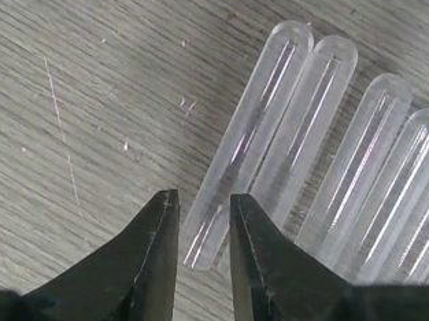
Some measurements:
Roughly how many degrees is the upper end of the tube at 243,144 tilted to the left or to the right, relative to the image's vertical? right by 25 deg
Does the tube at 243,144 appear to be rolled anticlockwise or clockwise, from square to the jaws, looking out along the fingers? clockwise
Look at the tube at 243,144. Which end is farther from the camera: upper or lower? lower
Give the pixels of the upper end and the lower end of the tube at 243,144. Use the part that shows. 301,22 and 187,265
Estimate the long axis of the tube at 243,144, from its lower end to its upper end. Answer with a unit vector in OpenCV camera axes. x=0.40, y=-0.87, z=-0.30
